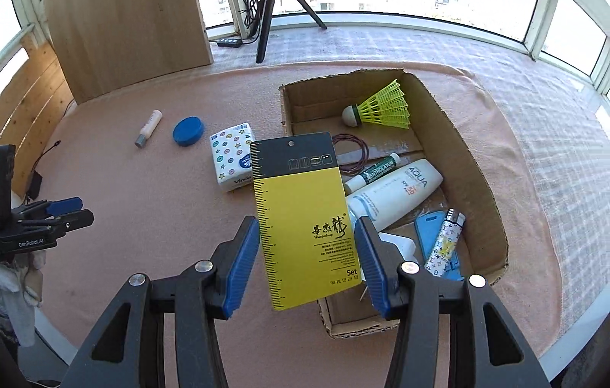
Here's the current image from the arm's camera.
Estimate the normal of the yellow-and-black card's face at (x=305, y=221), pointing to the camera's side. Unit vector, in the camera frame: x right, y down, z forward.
x=0.02, y=-0.19, z=-0.98

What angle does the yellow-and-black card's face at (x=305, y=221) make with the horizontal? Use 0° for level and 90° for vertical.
17°

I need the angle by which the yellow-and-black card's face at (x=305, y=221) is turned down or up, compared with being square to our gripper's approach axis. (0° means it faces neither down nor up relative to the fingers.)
34° up

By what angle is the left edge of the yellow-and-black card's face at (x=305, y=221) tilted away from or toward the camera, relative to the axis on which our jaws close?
1° toward the camera

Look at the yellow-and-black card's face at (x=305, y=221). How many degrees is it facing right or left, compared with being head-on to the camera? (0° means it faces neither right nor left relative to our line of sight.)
1° right

